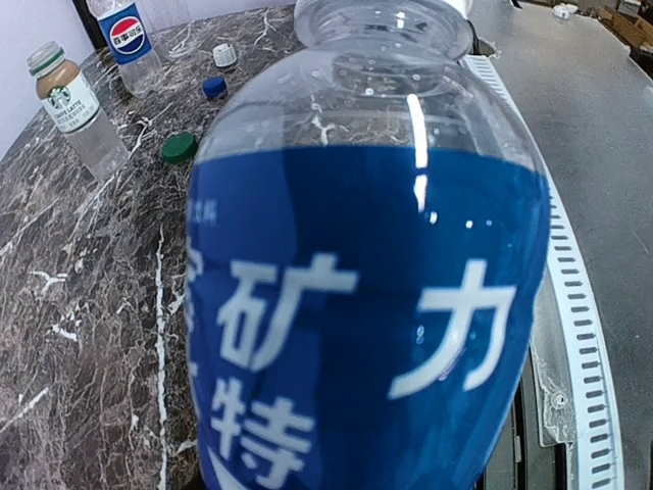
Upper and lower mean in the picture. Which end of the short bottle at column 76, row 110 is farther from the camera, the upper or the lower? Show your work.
Ends: lower column 116, row 170; upper column 39, row 49
Axis, upper to lower (right, down, forward): (0.11, 0.54, 0.83)
Result: The lower end.
